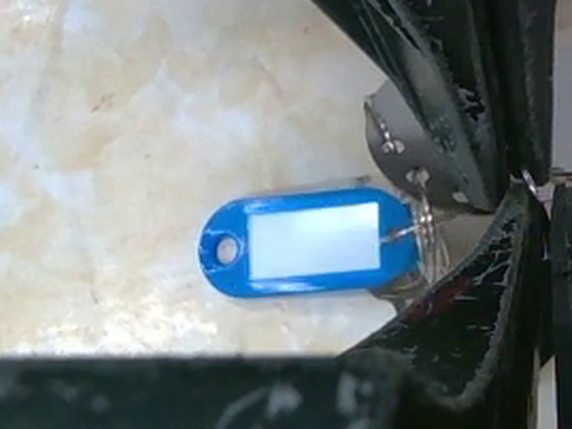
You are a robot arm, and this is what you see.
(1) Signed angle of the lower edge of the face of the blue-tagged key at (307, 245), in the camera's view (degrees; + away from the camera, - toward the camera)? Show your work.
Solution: Normal (right, down, forward): [-0.25, -0.09, -0.96]
Result: -3
